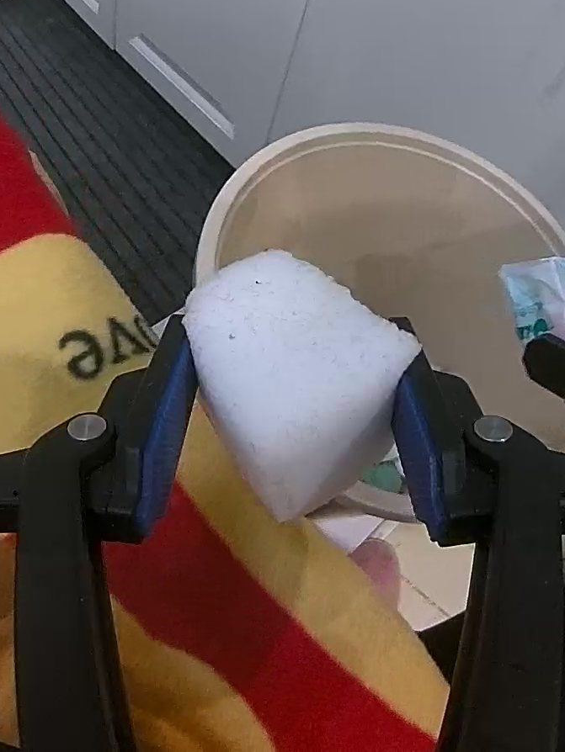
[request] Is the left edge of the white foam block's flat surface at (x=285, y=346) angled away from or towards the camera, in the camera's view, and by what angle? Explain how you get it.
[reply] Normal (right, down, forward): x=0.04, y=-0.43, z=-0.90
Result: 3 deg towards the camera
